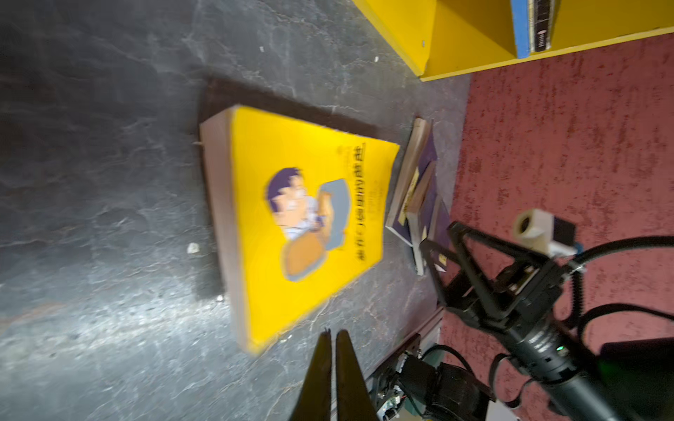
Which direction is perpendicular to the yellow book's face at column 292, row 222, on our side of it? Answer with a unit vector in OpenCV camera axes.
x=0.80, y=0.11, z=-0.59
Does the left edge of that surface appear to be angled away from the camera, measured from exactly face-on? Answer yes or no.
No.
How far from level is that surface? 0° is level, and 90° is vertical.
3 degrees.
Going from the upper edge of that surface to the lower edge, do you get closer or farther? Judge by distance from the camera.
Farther.
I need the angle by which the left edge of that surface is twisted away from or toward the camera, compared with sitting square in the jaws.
Toward by 52 degrees.
